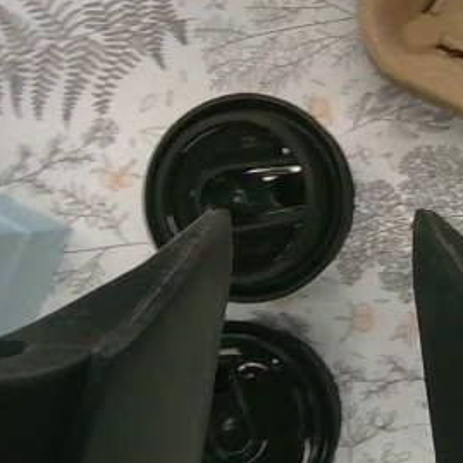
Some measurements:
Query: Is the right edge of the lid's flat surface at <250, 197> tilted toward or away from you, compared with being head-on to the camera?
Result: toward
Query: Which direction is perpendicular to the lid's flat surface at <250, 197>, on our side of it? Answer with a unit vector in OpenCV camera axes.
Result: (-0.28, 0.02, -0.96)
